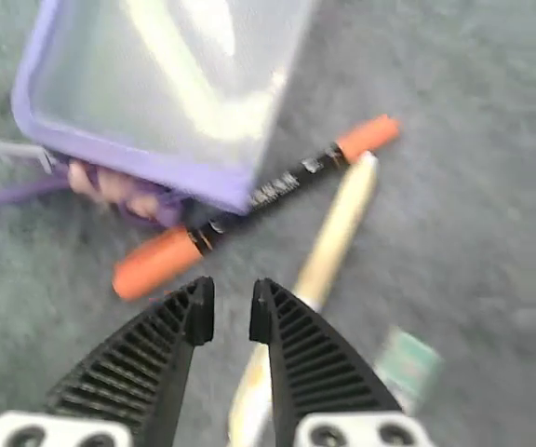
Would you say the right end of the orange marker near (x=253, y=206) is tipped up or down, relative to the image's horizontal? up
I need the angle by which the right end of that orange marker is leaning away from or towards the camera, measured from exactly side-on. away from the camera by 3°
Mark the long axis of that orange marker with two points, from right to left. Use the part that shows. (x=395, y=119) and (x=114, y=290)
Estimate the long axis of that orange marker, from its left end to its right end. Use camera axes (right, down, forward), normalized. [0.85, -0.52, 0.05]
